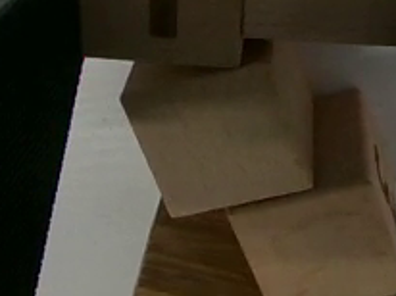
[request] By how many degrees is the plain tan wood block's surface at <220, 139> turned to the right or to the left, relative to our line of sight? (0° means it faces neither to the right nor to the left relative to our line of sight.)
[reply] 7 degrees to the left.
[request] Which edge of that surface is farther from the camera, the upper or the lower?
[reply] The lower edge.
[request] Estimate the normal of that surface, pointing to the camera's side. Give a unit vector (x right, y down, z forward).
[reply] x=-0.13, y=0.60, z=-0.79
